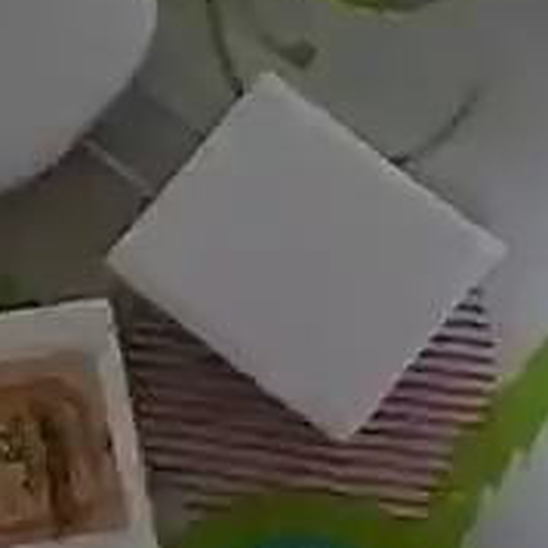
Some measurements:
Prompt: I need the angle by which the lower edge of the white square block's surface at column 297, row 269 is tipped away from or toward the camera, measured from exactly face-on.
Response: 5 degrees toward the camera

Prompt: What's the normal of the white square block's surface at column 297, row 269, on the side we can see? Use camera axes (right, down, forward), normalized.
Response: x=0.00, y=-0.08, z=-1.00

